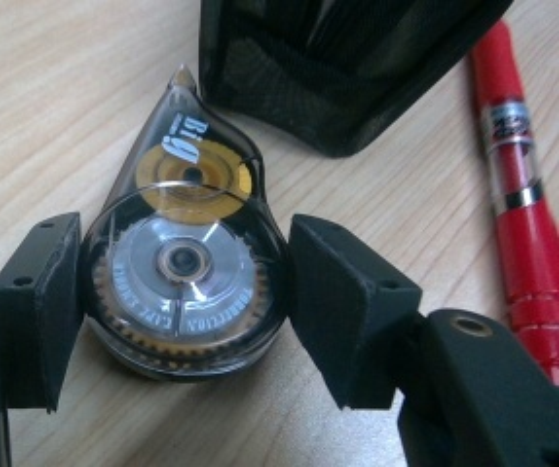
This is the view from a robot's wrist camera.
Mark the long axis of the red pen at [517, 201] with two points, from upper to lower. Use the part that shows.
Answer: [490, 25] and [548, 383]
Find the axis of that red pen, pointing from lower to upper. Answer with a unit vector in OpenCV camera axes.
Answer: x=0.09, y=-0.88, z=0.46
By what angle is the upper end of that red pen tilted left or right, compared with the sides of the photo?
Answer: 9 degrees left
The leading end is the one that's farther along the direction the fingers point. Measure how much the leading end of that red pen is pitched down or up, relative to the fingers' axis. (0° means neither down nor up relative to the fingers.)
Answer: 47 degrees up
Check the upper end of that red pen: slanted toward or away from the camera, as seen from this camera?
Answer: away from the camera
